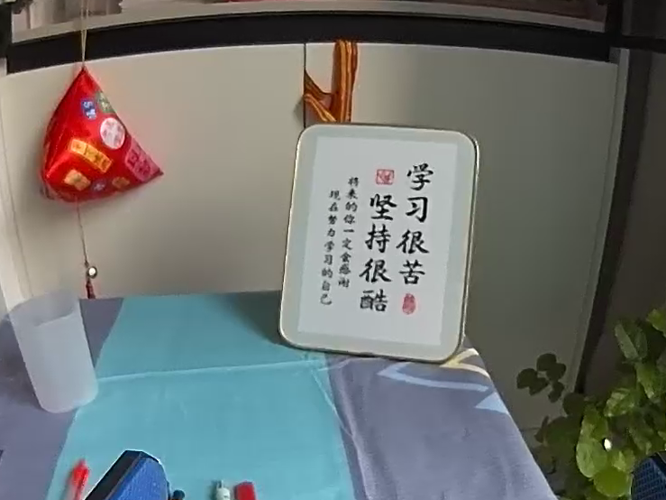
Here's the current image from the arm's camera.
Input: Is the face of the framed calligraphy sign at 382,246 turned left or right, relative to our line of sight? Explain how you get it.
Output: Normal (right, down, forward): (-0.23, -0.07, -0.97)
Result: Left.
